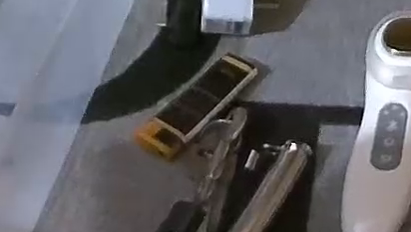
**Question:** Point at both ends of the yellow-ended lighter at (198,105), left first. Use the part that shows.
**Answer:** (146,152) and (249,57)

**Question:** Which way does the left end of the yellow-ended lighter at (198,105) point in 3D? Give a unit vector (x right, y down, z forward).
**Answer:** (-0.61, 0.64, -0.47)

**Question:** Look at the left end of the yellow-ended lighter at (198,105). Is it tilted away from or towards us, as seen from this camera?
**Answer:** towards

